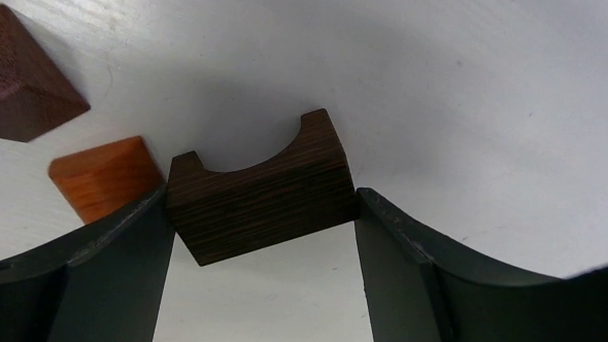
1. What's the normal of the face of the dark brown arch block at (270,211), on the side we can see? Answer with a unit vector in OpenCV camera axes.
(0.10, 0.52, -0.85)
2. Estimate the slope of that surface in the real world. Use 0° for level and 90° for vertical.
4 deg.
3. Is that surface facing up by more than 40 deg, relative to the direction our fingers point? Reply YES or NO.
NO
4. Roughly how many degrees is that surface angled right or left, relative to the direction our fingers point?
Right by 3 deg.
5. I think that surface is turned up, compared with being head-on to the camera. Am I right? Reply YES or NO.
NO
